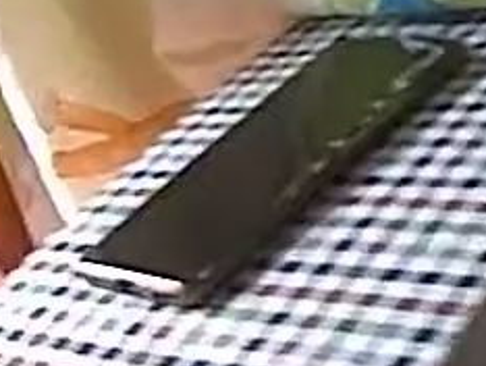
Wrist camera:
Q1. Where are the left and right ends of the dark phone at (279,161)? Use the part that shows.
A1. (119,310) and (446,17)

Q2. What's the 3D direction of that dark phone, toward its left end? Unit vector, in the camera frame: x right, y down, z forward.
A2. x=-0.66, y=0.56, z=-0.49

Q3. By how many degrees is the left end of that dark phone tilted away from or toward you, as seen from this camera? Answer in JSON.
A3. {"direction": "toward", "degrees": 32}

